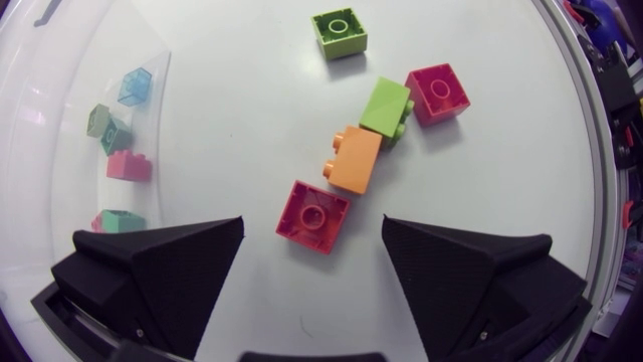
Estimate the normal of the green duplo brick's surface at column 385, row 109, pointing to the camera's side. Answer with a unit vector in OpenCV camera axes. x=-0.12, y=-0.09, z=-0.99
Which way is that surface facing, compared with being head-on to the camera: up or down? up
